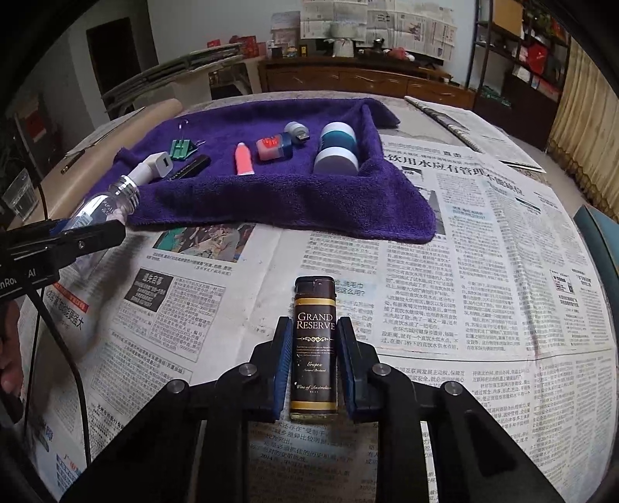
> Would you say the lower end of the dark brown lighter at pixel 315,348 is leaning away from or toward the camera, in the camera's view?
Toward the camera
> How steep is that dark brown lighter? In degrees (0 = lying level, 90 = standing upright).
3 degrees
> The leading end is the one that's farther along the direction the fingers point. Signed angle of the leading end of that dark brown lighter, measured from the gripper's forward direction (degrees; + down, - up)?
-44
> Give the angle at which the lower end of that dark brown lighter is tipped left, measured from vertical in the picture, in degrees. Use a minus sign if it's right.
1
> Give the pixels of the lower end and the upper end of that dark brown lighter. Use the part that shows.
314,420 and 316,275
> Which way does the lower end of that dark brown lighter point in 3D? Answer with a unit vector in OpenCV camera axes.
(-0.03, 0.83, -0.56)
